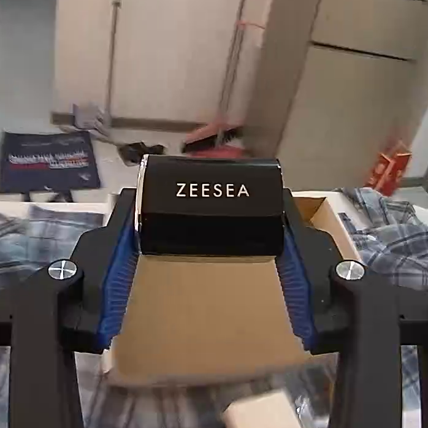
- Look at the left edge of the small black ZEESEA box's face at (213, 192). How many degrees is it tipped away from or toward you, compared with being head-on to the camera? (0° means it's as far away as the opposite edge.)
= Toward by 3°
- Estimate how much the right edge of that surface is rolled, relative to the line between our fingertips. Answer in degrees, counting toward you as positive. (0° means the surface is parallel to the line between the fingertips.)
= -1
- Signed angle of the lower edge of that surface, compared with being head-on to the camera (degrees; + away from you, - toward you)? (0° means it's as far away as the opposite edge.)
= -23
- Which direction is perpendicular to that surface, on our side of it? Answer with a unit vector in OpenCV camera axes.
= [0.06, -0.34, -0.94]
